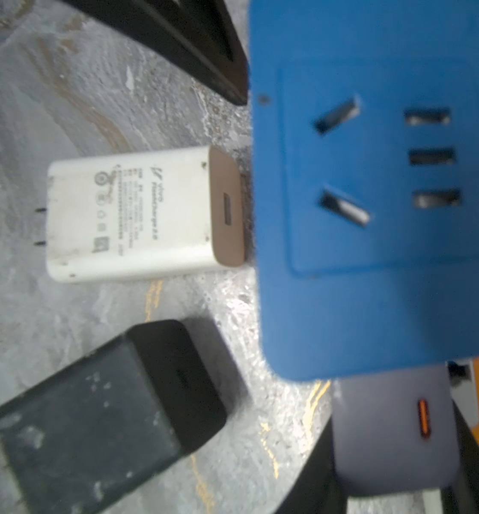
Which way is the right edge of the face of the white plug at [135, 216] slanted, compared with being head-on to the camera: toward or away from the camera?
toward
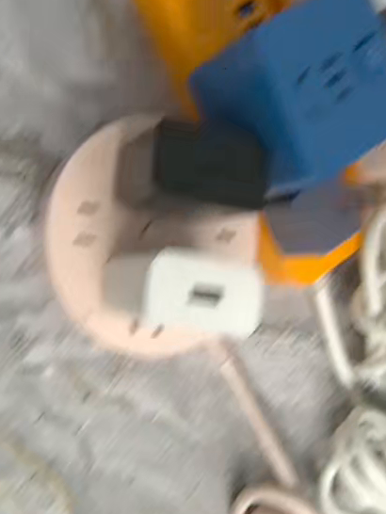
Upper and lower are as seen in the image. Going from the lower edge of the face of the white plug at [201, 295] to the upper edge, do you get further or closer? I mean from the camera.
closer
